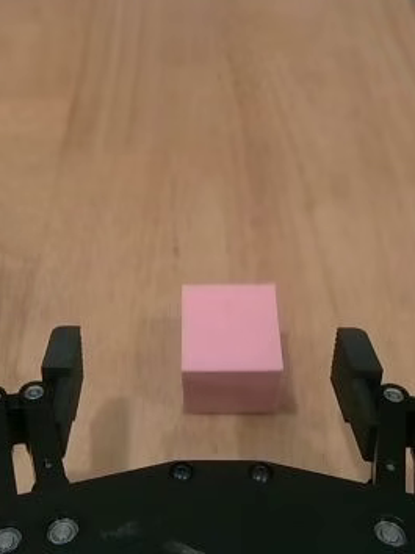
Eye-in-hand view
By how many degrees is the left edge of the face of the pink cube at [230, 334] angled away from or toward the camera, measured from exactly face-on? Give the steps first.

Normal (right, down, forward): (-0.01, -0.57, -0.82)
Result: 2° toward

